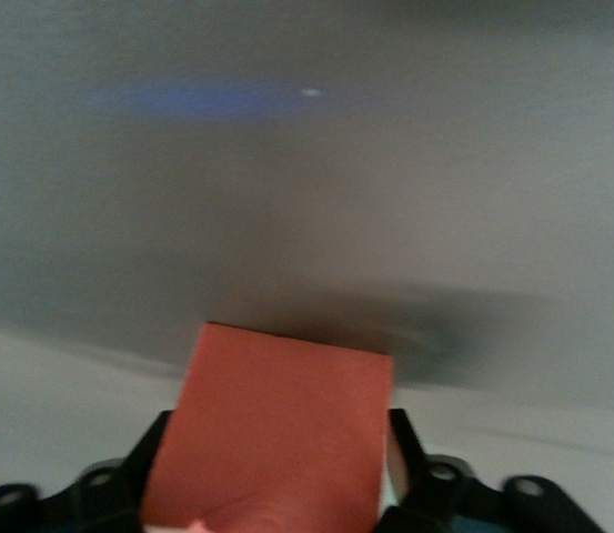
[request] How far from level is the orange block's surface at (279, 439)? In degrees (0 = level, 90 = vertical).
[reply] 89 degrees
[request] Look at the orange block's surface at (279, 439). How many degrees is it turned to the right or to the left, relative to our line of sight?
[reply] 1 degree right
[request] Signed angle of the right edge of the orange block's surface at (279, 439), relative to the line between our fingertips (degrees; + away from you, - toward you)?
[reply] 5
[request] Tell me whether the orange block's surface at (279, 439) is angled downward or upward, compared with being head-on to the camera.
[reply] up
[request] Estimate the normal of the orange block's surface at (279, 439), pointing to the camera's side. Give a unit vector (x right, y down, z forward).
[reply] x=0.07, y=-0.64, z=-0.76
